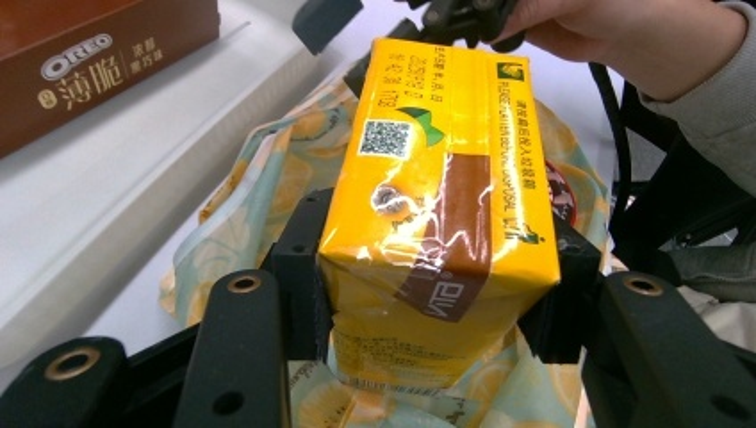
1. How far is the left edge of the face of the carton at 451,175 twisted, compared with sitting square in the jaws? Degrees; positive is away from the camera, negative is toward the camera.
-3
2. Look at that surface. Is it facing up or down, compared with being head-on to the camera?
Up.
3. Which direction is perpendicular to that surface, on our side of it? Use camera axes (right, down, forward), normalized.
[0.05, -0.51, -0.86]
